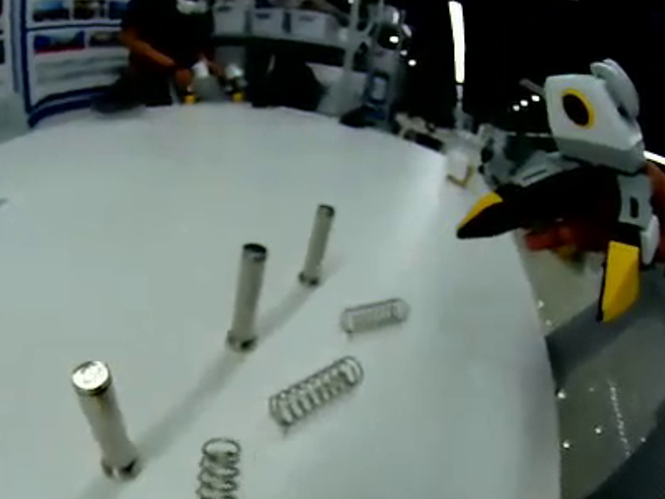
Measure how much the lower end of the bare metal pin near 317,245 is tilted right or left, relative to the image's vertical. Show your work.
Ends: lower 306,285; upper 327,205
Result: left by 15°
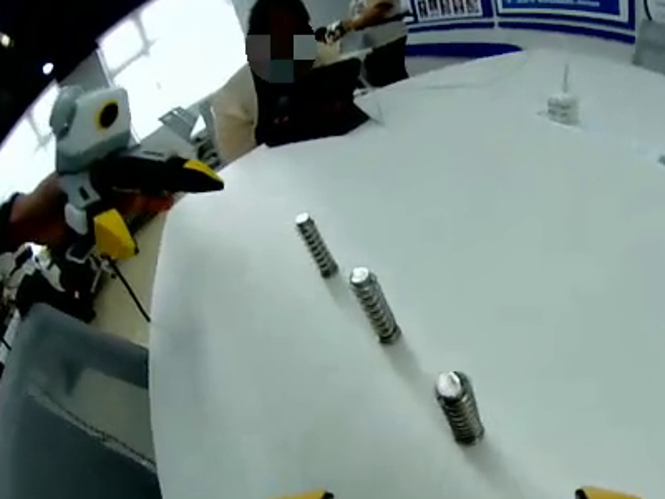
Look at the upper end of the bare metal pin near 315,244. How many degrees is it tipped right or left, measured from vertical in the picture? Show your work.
Ends: upper 300,214; lower 332,274
Result: left by 28°
